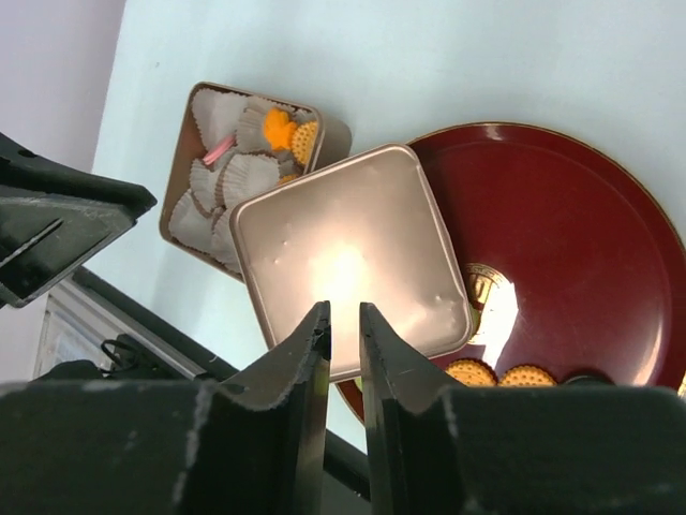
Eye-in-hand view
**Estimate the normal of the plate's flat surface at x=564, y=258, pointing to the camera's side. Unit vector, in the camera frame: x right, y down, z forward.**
(-0.51, 0.01, -0.86)

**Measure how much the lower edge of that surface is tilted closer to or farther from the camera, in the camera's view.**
farther by 1°

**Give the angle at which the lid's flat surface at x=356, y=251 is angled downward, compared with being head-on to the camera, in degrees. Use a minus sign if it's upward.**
3

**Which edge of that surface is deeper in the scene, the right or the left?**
left

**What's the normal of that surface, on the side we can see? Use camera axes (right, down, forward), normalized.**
(-0.30, 0.07, -0.95)

